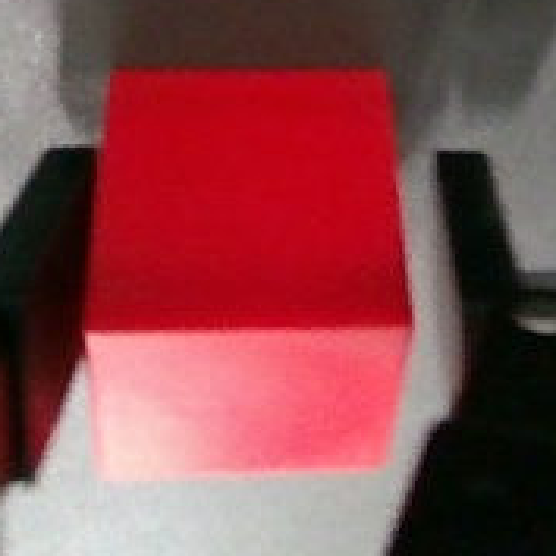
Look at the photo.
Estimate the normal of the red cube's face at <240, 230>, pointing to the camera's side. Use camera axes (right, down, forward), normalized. (0.04, -0.52, -0.85)
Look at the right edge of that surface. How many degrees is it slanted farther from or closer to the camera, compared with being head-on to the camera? farther from the camera by 1°
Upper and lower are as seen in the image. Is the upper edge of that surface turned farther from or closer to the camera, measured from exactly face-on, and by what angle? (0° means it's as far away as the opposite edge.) farther from the camera by 33°
